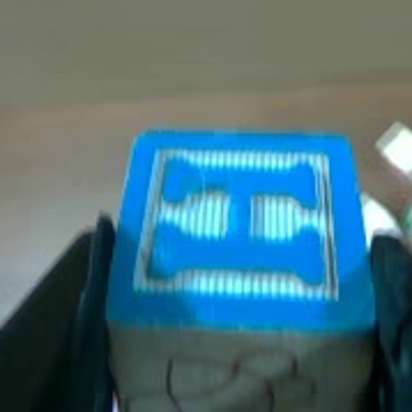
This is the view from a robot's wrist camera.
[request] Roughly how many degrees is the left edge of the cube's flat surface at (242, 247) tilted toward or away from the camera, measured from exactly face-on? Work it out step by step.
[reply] Normal (right, down, forward): x=-0.08, y=-0.61, z=-0.79
Result: away by 3 degrees
